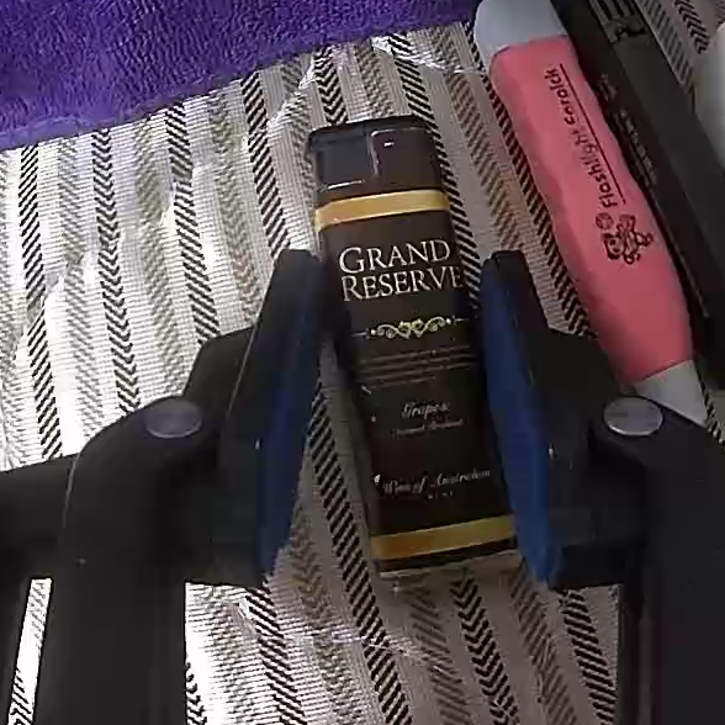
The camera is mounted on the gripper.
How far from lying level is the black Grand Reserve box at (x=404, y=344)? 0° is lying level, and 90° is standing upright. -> 0°
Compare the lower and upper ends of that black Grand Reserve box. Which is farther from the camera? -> upper
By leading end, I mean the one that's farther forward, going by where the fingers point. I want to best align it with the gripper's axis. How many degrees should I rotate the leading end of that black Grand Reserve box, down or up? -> turn it down by 45°
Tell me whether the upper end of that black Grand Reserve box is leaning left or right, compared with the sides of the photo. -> left
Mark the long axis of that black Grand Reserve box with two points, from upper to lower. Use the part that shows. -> (x=368, y=120) and (x=441, y=566)
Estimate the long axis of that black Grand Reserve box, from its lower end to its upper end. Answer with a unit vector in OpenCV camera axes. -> [-0.14, -0.98, 0.15]
